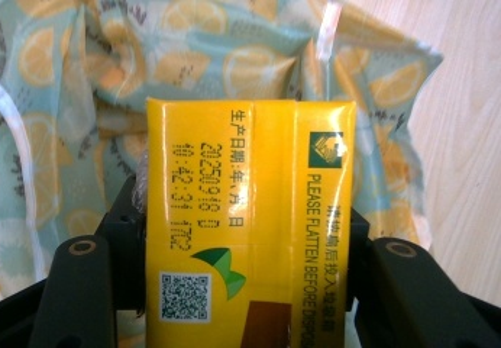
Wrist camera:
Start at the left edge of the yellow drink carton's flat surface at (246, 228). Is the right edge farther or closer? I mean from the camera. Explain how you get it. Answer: Normal (right, down, forward): [0.20, 0.04, -0.98]
Result: farther
